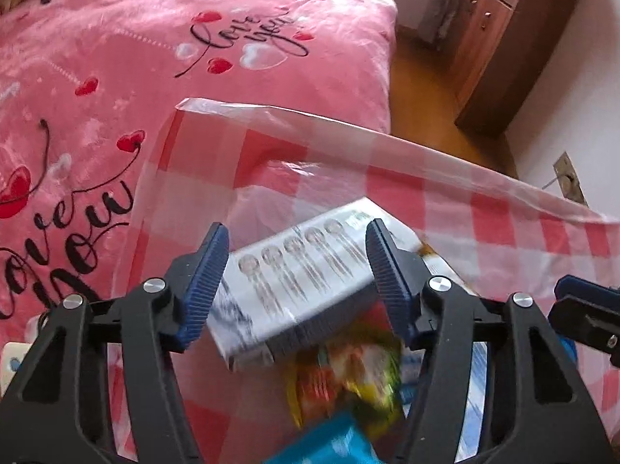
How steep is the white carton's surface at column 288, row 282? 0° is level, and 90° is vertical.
12°
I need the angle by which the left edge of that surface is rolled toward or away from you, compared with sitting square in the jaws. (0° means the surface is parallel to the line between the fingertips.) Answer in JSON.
{"direction": "toward", "degrees": 1}
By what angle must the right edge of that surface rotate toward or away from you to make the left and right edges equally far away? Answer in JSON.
{"turn": "toward", "degrees": 1}
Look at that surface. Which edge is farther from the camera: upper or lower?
upper
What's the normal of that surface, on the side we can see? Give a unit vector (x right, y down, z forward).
x=0.06, y=-0.62, z=-0.78
